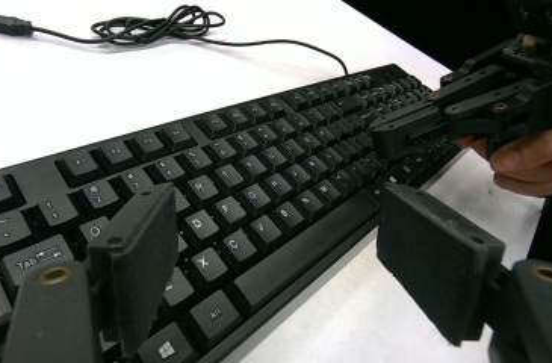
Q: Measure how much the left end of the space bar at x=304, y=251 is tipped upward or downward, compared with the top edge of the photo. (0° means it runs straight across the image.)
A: downward by 37°
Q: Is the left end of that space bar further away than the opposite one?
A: no
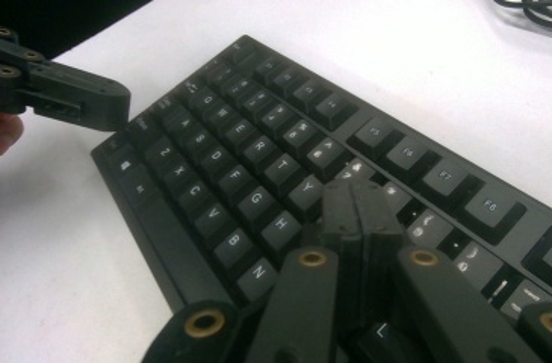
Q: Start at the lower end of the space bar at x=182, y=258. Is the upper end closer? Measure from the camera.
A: no
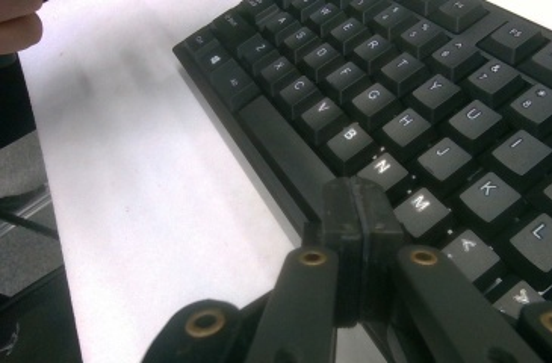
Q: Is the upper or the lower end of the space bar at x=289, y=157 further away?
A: the upper end
